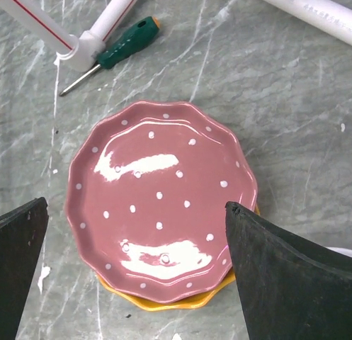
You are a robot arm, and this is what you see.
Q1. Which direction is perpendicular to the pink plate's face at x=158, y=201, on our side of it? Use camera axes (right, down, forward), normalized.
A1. x=-0.25, y=-0.07, z=-0.97

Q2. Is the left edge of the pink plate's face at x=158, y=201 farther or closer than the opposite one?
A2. farther

